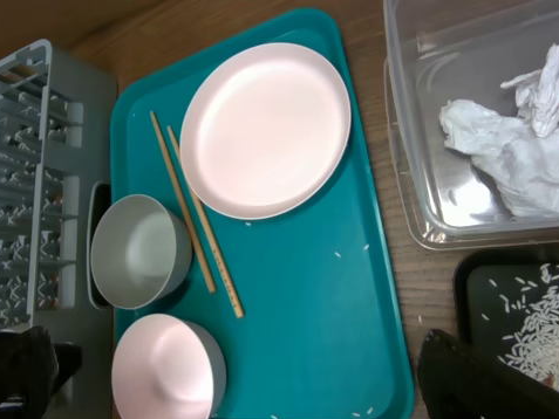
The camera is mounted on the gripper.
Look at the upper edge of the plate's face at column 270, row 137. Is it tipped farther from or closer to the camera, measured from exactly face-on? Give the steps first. Normal (right, down, forward): x=-0.35, y=-0.17, z=-0.92
Result: Farther.
